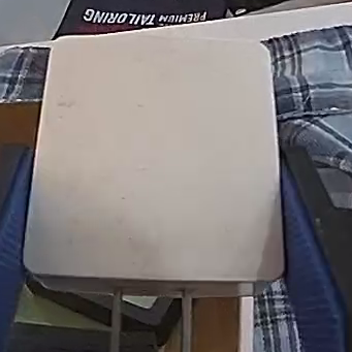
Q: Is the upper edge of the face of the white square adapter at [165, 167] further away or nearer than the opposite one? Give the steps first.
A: Normal (right, down, forward): (-0.04, -0.30, -0.95)
Result: further away
